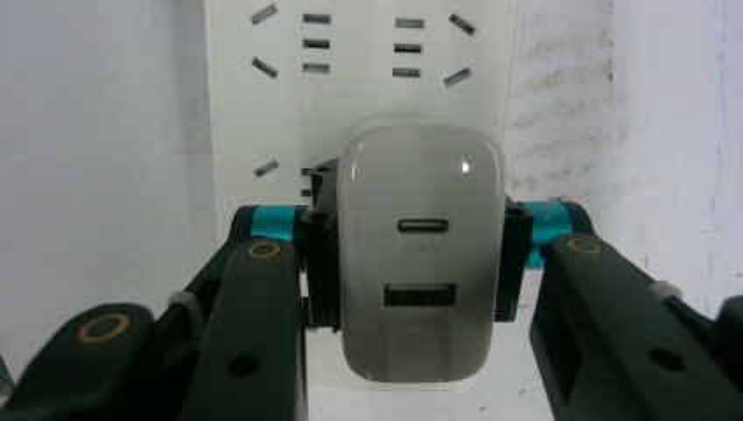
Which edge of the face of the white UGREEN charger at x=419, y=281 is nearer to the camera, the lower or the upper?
Upper

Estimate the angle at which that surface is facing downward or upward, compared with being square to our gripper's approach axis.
Down by 2°

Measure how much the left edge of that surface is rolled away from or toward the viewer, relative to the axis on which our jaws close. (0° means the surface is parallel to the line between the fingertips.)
Away by 1°

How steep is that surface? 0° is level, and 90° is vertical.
5°

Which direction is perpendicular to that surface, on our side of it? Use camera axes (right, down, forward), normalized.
x=-0.01, y=0.35, z=-0.94

